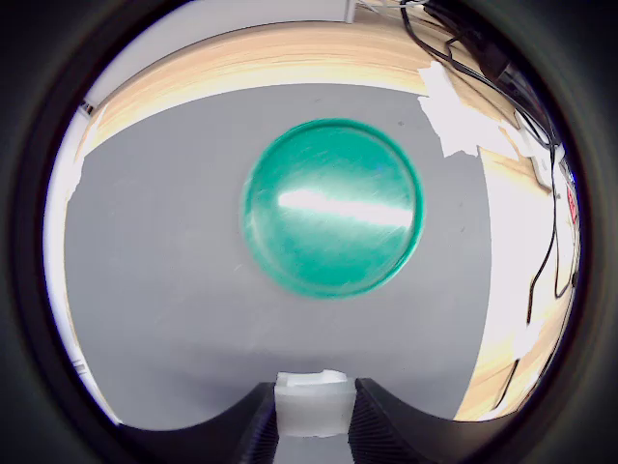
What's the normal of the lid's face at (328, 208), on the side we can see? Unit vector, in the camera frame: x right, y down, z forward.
[-0.05, -0.10, -0.99]
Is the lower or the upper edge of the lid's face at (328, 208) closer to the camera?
lower
